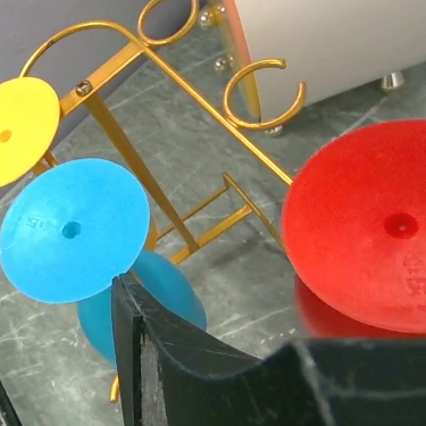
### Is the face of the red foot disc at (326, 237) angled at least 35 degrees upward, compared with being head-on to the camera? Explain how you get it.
Normal (right, down, forward): (-0.06, -0.30, -0.95)
Result: No.

